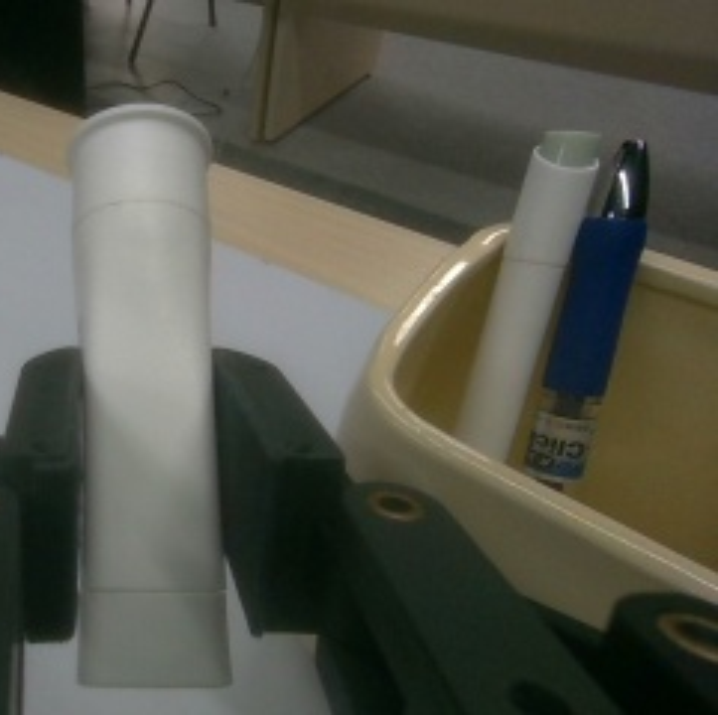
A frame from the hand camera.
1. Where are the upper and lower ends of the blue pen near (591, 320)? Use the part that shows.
(638, 141) and (548, 484)
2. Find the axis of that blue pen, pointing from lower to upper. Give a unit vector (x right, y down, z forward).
[0.15, -0.97, -0.20]
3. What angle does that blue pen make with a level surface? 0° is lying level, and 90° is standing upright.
58°
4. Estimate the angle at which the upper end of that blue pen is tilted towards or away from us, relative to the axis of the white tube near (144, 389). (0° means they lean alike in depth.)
towards by 24°
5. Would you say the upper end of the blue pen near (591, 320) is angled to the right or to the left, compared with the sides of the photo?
right
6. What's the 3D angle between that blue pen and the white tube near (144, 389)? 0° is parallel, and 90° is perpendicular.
34°
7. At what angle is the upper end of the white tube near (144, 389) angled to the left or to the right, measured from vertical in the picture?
left by 2°
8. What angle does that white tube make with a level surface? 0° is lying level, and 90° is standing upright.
25°
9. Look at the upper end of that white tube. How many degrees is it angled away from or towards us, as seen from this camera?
away by 20°
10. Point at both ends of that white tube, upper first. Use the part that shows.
(135, 105) and (154, 686)
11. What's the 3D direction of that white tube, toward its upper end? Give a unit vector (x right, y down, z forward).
[-0.13, -0.94, 0.30]
